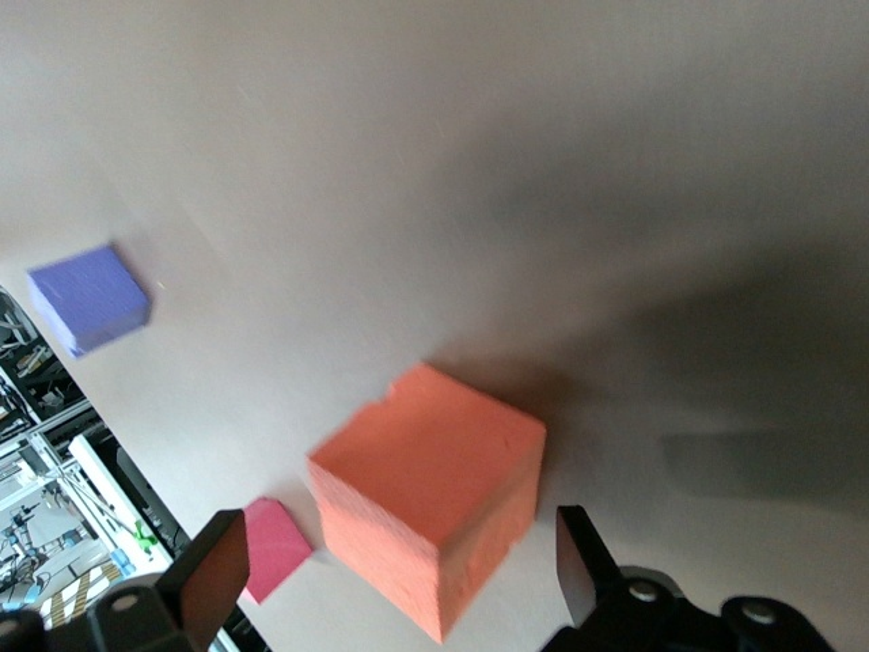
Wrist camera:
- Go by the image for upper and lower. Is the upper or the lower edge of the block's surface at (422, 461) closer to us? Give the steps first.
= Normal (right, down, forward): (-0.11, -0.81, -0.57)
Result: lower
